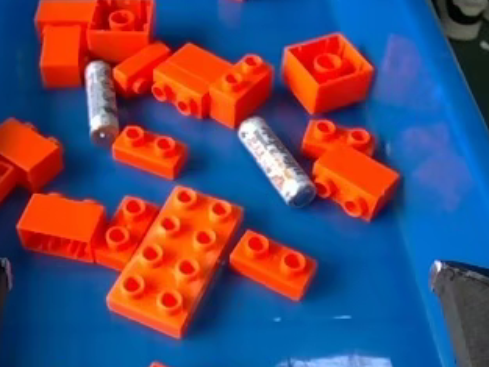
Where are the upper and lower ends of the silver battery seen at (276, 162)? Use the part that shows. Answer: (244, 120) and (308, 203)
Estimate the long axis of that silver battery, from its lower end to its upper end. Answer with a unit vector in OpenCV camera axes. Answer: x=-0.48, y=-0.69, z=0.54
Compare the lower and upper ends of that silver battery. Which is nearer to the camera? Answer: Lower
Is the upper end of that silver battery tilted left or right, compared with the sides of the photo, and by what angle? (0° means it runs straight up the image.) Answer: Left by 37 deg
